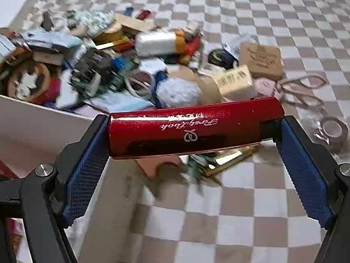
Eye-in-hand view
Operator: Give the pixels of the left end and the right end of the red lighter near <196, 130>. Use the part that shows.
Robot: <107, 137> and <284, 116>
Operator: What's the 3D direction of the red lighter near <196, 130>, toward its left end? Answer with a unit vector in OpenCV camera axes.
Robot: (-0.99, 0.11, 0.01)
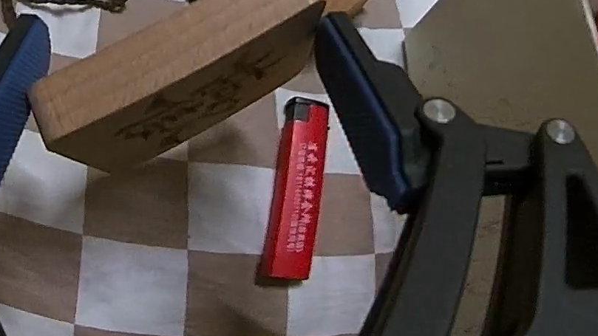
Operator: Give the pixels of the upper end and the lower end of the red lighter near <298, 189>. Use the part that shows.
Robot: <306, 98> and <285, 279>
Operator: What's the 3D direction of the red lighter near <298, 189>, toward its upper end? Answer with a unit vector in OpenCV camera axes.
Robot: (0.06, -0.97, 0.23)
